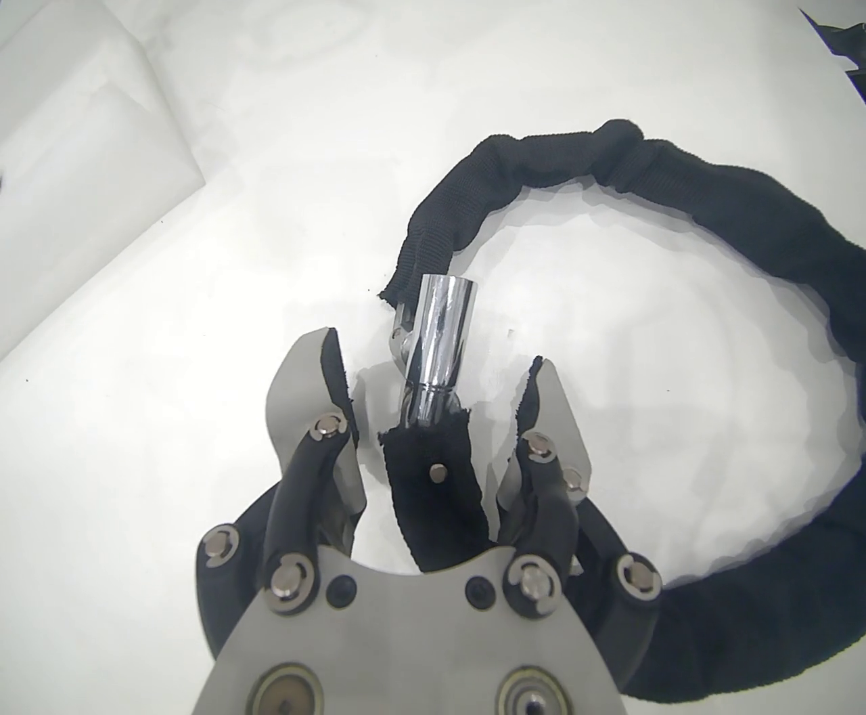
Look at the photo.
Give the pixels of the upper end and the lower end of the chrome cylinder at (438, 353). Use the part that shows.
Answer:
(452, 276) and (424, 429)
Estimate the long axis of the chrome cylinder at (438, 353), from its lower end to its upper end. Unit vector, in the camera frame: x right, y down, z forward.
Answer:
x=0.18, y=-0.98, z=-0.08
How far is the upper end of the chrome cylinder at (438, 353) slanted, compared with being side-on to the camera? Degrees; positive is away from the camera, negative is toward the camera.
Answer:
-4
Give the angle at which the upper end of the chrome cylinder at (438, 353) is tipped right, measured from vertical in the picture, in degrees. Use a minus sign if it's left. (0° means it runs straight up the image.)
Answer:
10
